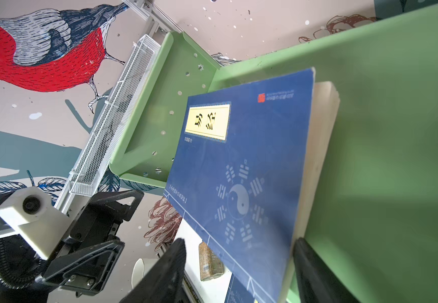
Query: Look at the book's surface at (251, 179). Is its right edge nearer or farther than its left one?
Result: nearer
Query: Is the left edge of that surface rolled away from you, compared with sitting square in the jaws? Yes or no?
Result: yes
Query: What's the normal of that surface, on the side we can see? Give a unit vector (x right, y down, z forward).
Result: x=-0.81, y=-0.17, z=-0.56
